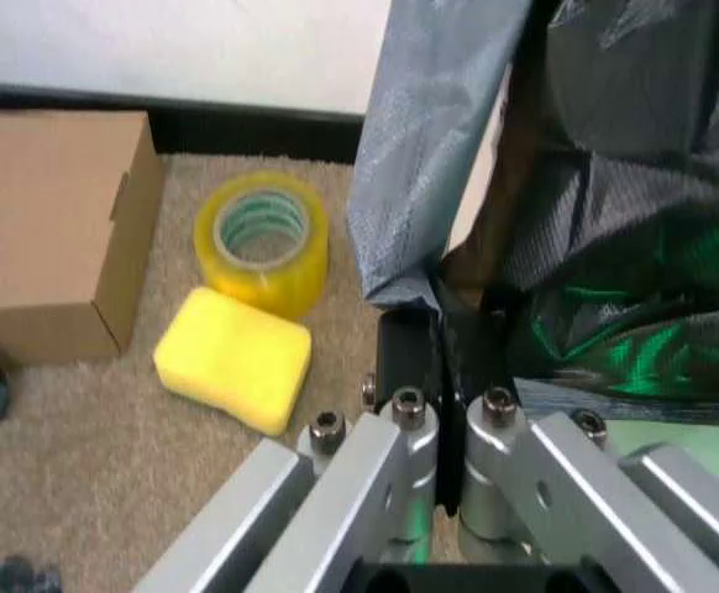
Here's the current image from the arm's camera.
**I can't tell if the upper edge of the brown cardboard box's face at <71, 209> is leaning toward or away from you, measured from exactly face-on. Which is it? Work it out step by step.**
Normal (right, down, forward): (0.09, -0.61, -0.79)
Result: Away from me

